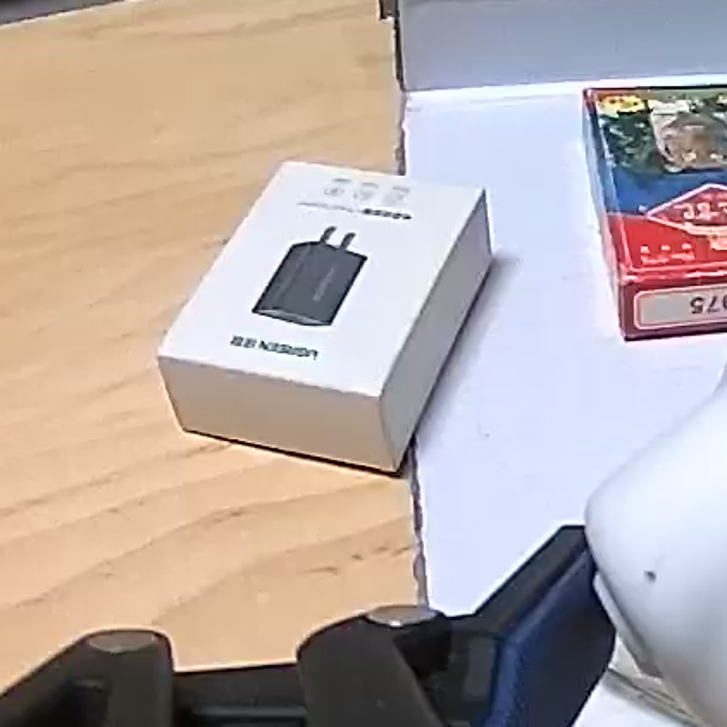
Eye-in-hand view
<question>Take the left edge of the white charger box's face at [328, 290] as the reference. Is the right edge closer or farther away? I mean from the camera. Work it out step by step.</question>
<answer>Normal (right, down, forward): [-0.13, -0.70, -0.70]
Result: closer</answer>
